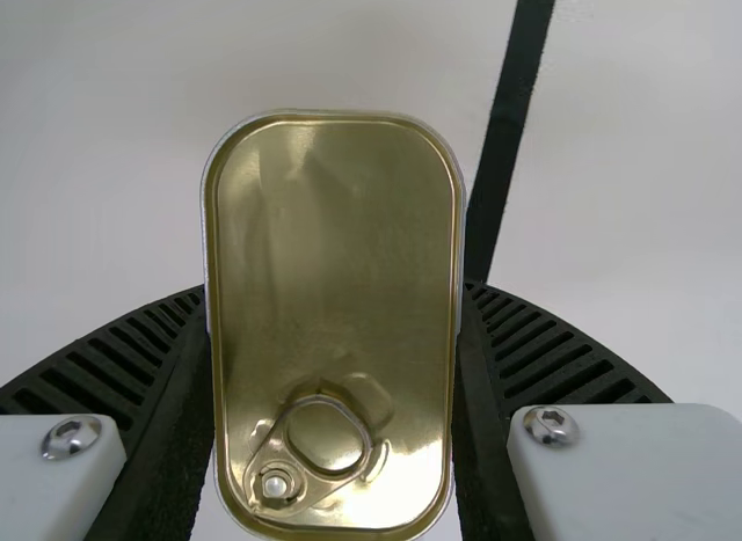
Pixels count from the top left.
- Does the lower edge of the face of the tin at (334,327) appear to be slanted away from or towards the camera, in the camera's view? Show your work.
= Normal (right, down, forward): (0.00, 0.08, -1.00)
Result: away from the camera
